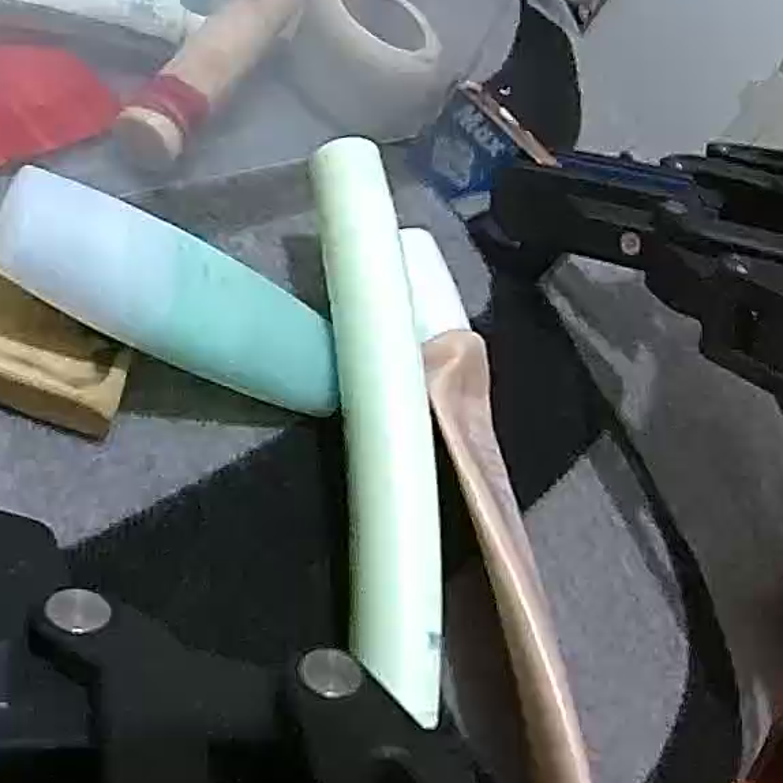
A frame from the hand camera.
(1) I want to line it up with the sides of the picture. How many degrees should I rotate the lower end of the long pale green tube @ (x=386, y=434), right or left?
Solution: turn it 5 deg left
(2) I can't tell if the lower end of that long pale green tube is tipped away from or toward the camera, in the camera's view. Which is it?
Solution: toward
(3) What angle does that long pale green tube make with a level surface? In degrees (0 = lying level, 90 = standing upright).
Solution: 7 deg
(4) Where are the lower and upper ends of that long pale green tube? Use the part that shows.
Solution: (x=389, y=731) and (x=338, y=139)
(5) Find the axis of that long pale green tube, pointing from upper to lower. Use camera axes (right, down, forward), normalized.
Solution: x=0.14, y=0.93, z=-0.35
